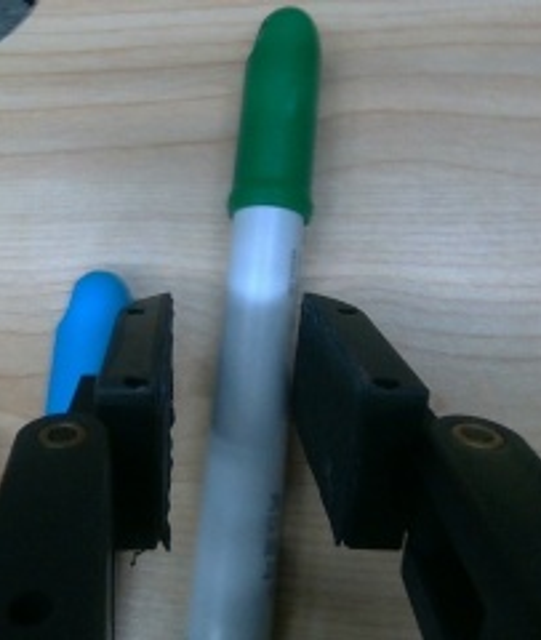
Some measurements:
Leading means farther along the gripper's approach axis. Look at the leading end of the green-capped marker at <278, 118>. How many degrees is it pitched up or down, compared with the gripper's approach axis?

62° up

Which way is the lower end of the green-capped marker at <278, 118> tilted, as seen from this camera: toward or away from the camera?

Toward

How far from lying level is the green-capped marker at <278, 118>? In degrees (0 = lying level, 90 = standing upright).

1°

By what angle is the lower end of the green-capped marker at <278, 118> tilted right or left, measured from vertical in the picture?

6° left

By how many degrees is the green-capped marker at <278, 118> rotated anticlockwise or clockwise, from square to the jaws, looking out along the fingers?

8° clockwise

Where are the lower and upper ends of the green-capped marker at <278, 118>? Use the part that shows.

<268, 216> and <289, 9>

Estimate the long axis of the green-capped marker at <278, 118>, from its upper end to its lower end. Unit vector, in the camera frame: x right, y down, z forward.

x=-0.10, y=0.98, z=-0.20

